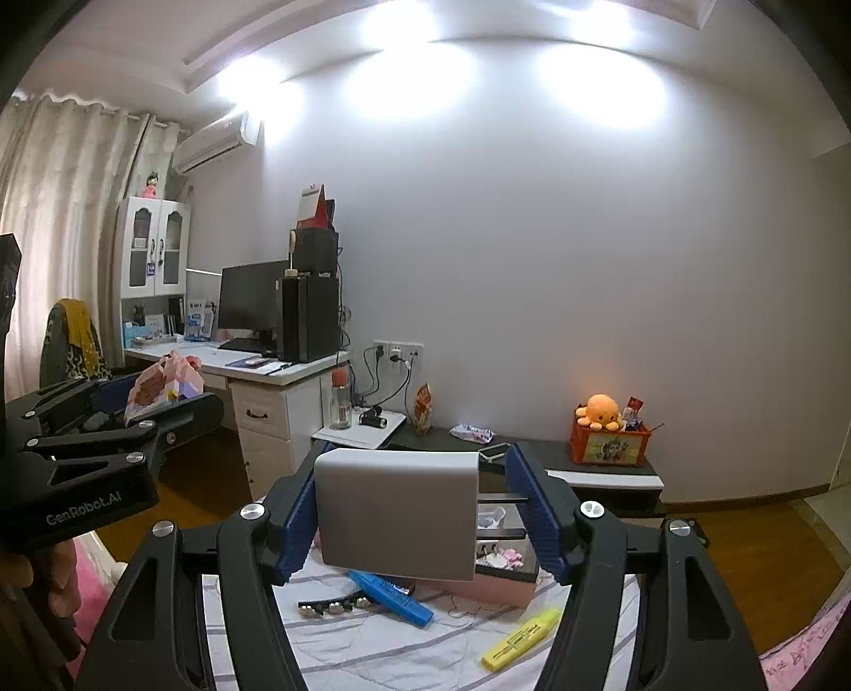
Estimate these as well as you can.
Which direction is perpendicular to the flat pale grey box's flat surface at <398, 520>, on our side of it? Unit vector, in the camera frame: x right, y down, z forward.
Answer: [-0.11, -0.18, -0.98]
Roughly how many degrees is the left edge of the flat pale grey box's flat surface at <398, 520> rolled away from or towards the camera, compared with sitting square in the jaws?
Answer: 7 deg away from the camera.
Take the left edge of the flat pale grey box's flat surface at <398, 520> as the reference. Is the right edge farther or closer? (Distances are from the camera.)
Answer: Closer.
